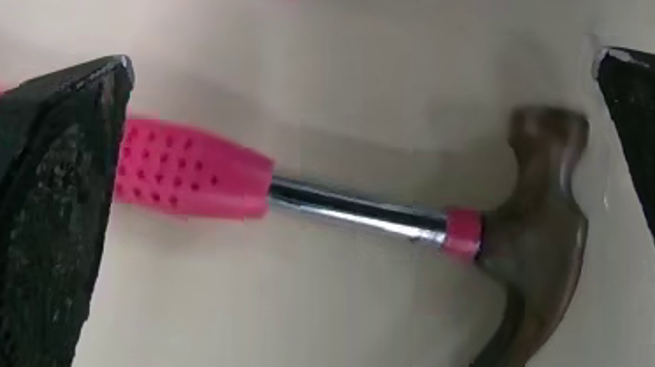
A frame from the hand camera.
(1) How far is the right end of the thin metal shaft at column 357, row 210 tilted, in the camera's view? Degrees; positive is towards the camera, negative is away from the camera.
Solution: -5
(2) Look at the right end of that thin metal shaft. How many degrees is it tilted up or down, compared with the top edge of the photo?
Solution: 14 degrees down.
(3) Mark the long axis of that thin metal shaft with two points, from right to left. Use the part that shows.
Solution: column 446, row 232 and column 271, row 189
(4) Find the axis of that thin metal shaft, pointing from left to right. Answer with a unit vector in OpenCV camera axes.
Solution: (0.97, 0.23, 0.03)
